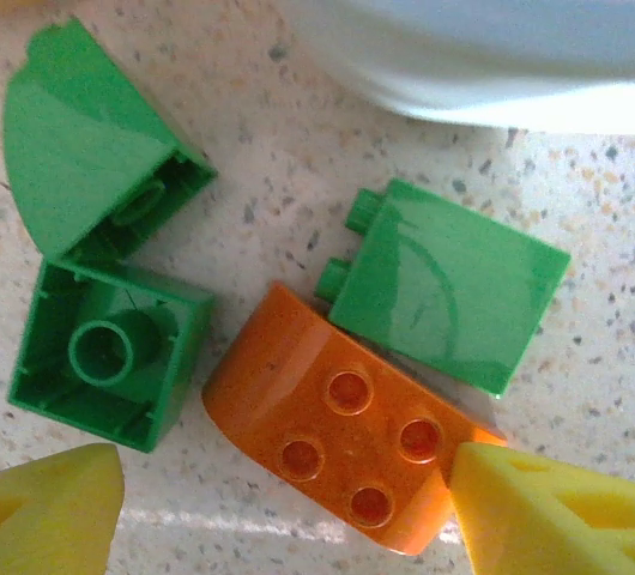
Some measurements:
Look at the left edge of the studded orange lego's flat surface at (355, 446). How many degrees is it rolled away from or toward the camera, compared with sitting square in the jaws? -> 0 degrees
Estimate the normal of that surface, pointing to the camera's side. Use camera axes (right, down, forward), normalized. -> [0.07, -0.04, -1.00]
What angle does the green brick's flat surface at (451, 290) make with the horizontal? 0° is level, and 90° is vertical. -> 1 degree
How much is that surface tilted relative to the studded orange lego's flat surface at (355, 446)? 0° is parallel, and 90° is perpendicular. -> 7 degrees
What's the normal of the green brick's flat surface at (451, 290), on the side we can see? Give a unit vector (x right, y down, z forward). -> [-0.01, 0.06, -1.00]
